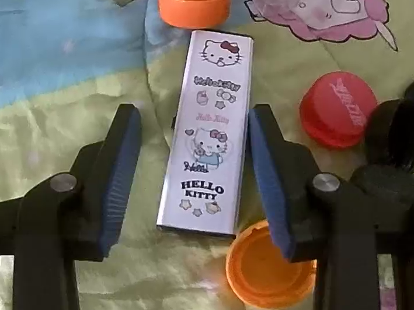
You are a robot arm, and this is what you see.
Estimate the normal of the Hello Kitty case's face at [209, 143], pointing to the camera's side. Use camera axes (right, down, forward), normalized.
[0.11, -0.29, -0.95]
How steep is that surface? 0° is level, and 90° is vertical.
1°
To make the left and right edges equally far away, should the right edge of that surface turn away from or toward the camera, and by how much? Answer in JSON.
{"turn": "toward", "degrees": 7}
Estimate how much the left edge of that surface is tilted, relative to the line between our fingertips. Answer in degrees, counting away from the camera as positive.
-4
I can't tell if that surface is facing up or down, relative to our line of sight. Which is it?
up
